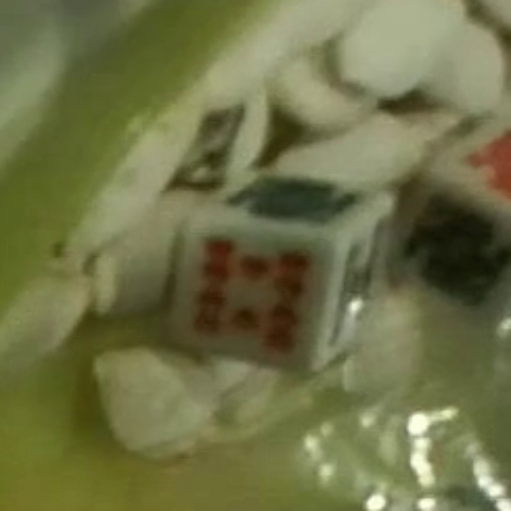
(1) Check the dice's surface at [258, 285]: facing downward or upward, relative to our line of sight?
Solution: down
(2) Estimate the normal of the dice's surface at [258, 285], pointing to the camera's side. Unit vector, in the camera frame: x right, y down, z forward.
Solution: x=-0.04, y=0.43, z=-0.90
